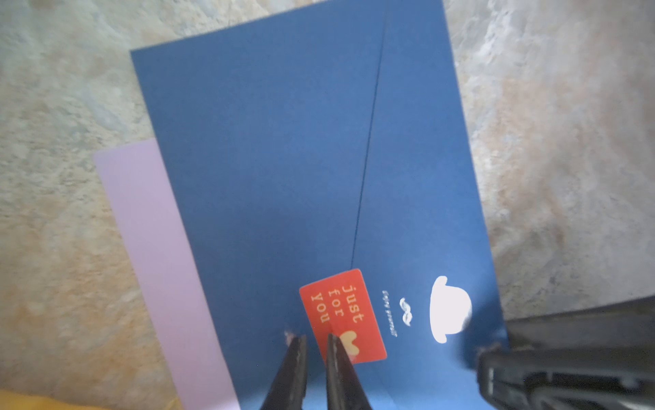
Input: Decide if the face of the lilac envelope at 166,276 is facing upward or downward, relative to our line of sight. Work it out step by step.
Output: Normal (right, down, forward): [0.10, 0.08, -0.99]
Result: down
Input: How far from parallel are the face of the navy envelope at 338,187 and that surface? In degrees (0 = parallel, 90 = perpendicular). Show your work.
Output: Normal (right, down, forward): [0.10, 0.06, -0.99]
Other normal: [0.10, 0.08, -0.99]
Result: 1 degree
